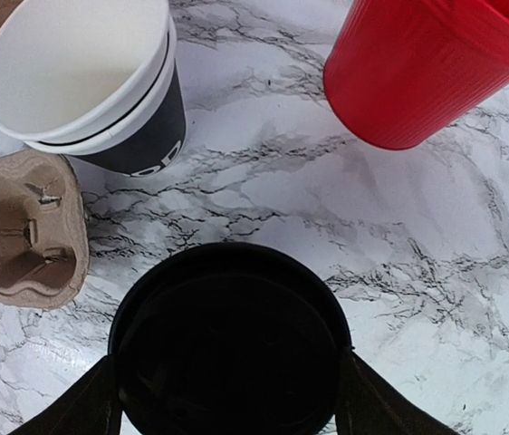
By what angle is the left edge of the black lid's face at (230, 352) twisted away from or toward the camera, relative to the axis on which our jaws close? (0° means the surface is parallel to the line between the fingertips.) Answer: Away from the camera by 3 degrees
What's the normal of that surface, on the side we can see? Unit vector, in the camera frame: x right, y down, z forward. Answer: (0.04, -0.11, -0.99)
